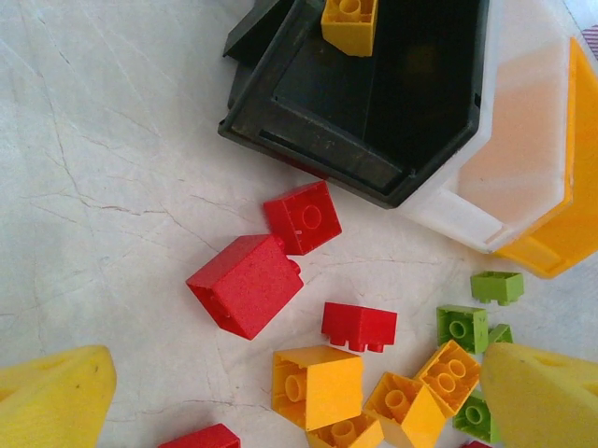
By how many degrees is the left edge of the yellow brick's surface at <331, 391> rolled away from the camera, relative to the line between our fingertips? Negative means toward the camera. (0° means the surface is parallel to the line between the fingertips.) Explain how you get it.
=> Normal (right, down, forward): x=0.59, y=-0.07, z=-0.80
Line between the fingertips: x=1.00, y=-0.01, z=0.01
Result: -36
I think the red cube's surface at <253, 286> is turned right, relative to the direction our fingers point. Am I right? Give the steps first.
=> Normal (right, down, forward): x=0.59, y=-0.05, z=-0.80
Fingers: x=-0.02, y=-0.44, z=0.90
Result: yes
